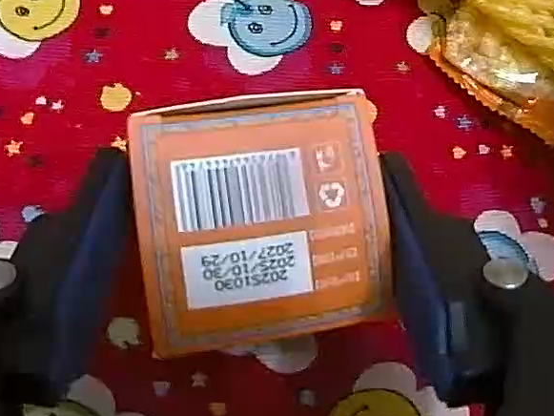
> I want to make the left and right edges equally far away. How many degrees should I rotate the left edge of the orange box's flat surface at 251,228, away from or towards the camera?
turn it away from the camera by 6 degrees
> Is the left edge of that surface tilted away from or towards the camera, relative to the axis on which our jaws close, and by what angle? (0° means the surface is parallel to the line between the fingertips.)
towards by 5 degrees
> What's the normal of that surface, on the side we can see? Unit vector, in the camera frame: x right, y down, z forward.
[0.15, -0.01, -0.99]
